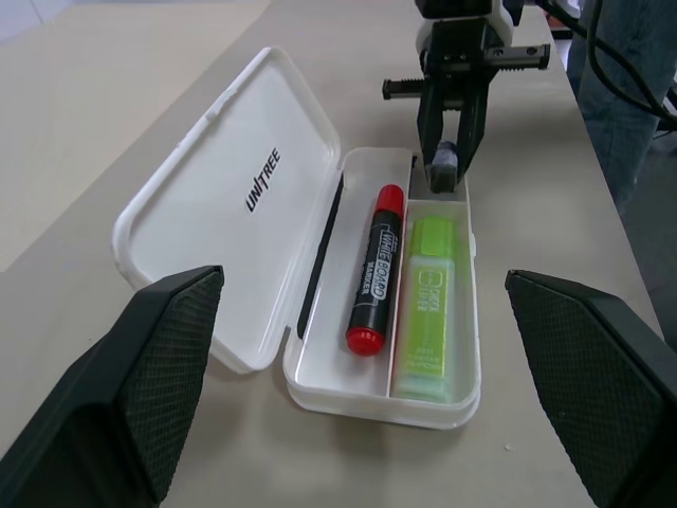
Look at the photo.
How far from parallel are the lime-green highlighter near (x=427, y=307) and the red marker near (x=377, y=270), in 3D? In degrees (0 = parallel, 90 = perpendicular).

2°

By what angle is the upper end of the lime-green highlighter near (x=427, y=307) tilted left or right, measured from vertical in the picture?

right by 5°

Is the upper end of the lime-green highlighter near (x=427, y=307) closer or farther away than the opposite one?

farther away

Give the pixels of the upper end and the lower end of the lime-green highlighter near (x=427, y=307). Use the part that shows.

(x=434, y=217) and (x=418, y=400)

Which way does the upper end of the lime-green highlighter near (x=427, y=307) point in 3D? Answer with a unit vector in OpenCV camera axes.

x=0.21, y=-0.74, z=0.65

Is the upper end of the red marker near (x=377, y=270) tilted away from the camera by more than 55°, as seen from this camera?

no

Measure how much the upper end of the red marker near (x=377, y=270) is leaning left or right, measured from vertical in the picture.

right by 10°

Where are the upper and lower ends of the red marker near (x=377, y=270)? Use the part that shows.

(x=392, y=184) and (x=362, y=355)

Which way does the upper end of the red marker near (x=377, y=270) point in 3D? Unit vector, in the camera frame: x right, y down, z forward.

x=0.19, y=-0.72, z=0.67

